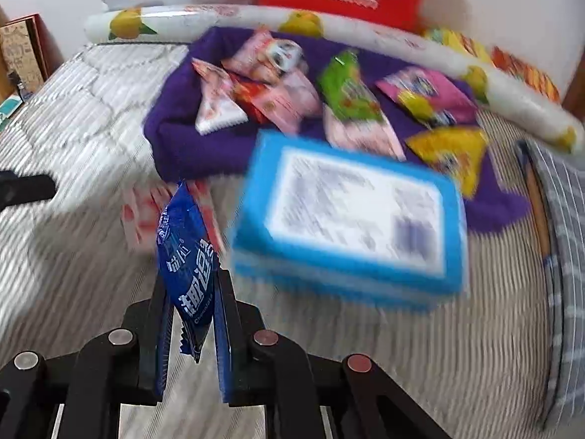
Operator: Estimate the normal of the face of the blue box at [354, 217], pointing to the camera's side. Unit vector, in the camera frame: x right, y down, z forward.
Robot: (0.13, -0.47, -0.87)
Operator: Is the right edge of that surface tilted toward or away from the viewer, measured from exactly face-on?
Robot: away
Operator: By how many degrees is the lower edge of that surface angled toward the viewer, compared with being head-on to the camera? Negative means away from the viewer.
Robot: 30
